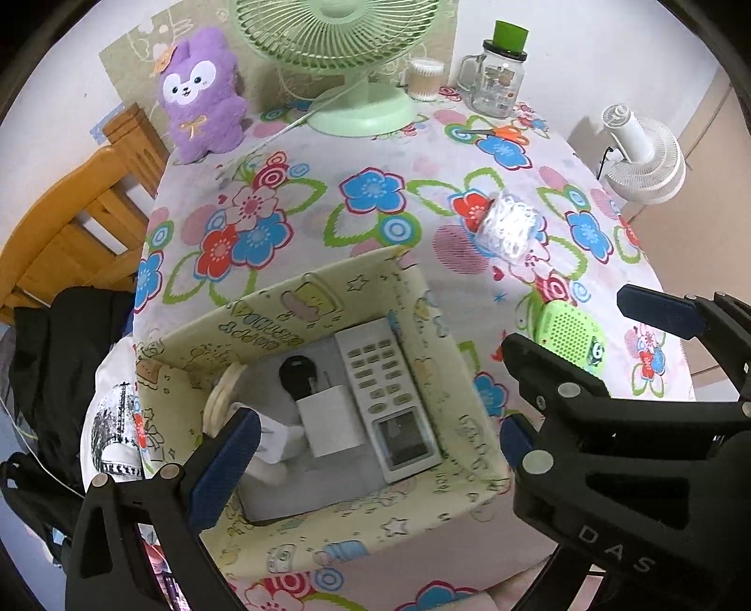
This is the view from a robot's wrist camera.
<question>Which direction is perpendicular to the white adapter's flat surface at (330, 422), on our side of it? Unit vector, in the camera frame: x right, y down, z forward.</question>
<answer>x=-0.20, y=-0.28, z=-0.94</answer>
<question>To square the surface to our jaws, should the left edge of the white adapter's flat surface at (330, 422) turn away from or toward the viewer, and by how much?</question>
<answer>Turn it toward the viewer by 12°.</answer>
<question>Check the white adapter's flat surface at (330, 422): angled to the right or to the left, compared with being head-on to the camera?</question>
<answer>Left.</answer>
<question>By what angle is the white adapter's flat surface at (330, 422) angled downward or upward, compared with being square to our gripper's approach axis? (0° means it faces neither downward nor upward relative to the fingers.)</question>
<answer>Up by 27°.</answer>
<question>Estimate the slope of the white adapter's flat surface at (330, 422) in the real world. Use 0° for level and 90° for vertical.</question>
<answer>12°.</answer>
